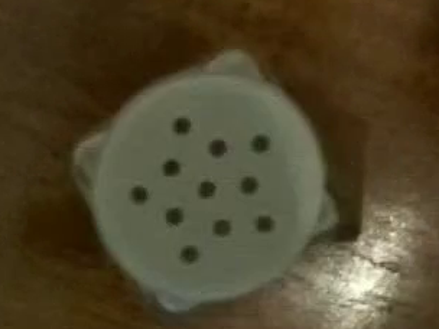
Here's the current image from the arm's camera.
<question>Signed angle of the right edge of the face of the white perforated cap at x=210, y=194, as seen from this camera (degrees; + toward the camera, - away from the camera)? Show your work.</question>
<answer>Normal (right, down, forward): [-0.04, 0.06, -1.00]
Result: 3</answer>
